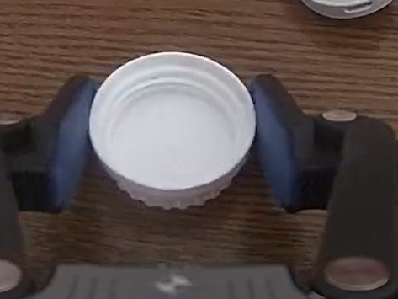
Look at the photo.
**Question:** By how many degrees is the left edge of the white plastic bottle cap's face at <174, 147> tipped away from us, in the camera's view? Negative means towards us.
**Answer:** 7

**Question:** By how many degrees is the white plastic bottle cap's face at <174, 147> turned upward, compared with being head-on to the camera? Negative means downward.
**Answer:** 24

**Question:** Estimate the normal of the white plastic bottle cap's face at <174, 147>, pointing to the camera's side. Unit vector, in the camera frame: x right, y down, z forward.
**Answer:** [-0.07, -0.40, -0.91]

